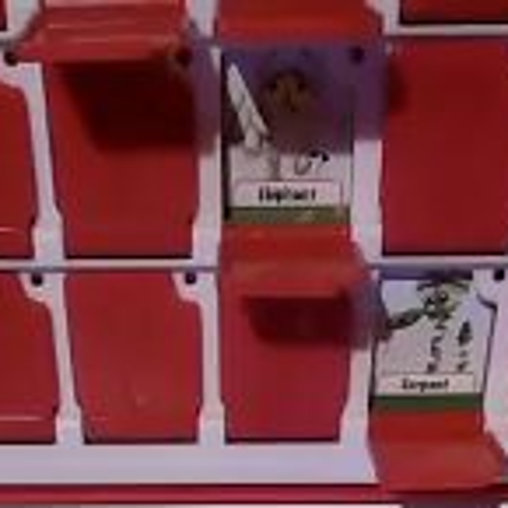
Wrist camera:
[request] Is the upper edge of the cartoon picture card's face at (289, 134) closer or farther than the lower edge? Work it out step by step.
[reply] Normal (right, down, forward): x=-0.01, y=0.34, z=-0.94
Result: Closer
